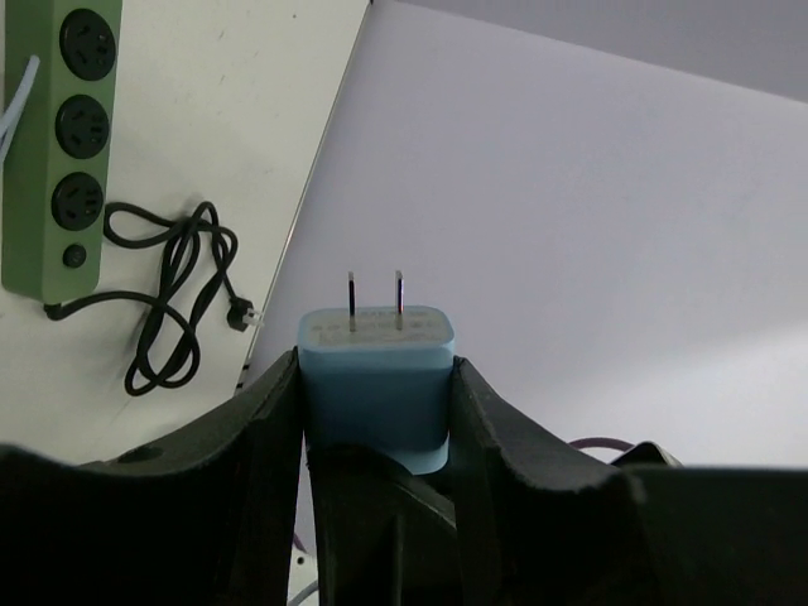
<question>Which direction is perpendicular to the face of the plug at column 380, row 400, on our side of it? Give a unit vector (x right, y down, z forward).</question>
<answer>(0.08, 0.44, -0.89)</answer>
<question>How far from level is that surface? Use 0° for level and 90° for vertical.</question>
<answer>71 degrees.</answer>
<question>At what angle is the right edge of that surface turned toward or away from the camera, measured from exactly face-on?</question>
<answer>Away from the camera by 3 degrees.</answer>
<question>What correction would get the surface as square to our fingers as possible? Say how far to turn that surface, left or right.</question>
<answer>Turn it left by 6 degrees.</answer>
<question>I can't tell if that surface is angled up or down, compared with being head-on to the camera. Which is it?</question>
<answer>Down.</answer>
